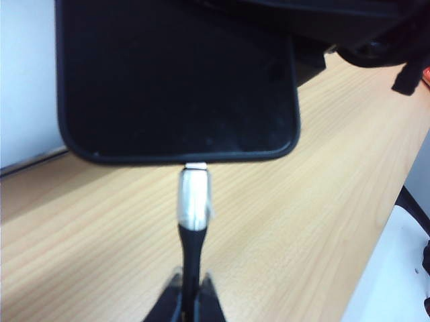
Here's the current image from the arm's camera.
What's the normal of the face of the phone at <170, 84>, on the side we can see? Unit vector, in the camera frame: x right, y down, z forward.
(0.30, -0.16, -0.94)
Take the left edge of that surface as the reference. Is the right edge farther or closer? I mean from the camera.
farther
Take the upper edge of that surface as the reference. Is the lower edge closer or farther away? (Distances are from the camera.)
closer
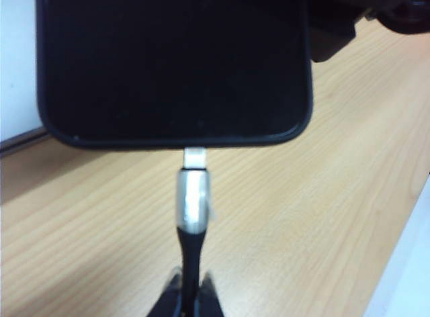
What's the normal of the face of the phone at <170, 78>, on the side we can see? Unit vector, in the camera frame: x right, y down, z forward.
(0.13, -0.07, -0.99)
